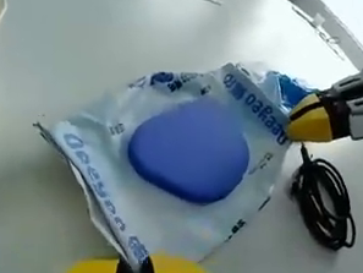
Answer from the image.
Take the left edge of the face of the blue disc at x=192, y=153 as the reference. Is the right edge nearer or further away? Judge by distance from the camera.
further away
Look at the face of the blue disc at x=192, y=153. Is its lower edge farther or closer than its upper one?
closer
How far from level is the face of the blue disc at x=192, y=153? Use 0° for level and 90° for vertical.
1°
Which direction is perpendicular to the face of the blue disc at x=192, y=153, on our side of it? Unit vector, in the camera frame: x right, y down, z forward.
x=0.47, y=-0.55, z=-0.69
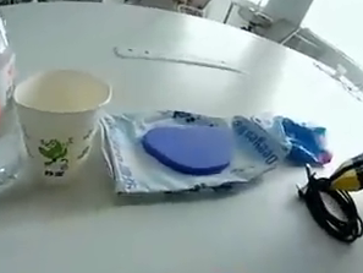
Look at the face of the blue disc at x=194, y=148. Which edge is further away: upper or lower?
upper
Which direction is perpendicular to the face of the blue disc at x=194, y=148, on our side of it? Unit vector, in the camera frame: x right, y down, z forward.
x=0.30, y=-0.78, z=-0.55
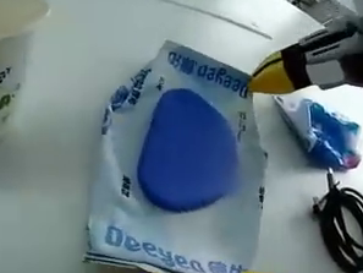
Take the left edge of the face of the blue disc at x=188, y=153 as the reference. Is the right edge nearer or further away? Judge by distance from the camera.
further away
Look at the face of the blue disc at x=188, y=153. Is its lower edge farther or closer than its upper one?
closer
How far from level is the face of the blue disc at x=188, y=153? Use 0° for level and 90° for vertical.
1°
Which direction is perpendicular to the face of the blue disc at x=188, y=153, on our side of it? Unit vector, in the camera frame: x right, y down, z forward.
x=0.39, y=-0.58, z=-0.72
